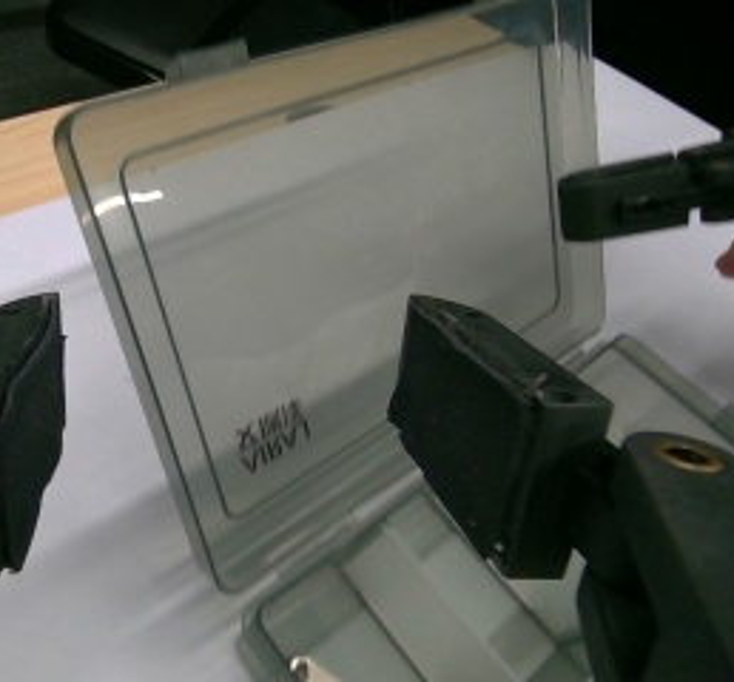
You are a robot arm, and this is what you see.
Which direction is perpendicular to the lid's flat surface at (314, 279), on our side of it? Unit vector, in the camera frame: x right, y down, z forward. x=0.74, y=0.18, z=-0.65
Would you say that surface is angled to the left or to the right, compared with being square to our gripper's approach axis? Right
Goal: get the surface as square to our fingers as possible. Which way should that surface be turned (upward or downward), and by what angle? Turn it down by 5°
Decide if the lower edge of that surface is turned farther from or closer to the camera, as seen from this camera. Farther
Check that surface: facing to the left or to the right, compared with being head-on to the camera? Right
